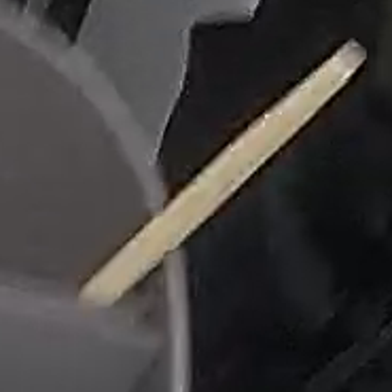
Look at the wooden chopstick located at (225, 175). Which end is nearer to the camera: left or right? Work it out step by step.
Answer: Ends: left (87, 304); right (361, 48)
Axis, right to left (right, down, forward): x=-0.71, y=0.67, z=0.20
Result: The right end
